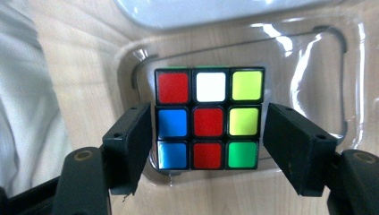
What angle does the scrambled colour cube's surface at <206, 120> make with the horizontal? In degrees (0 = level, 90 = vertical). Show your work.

Normal (right, down, forward): [-0.02, 0.18, -0.98]
Up: [0.01, 0.21, -0.98]
Result: 3°.

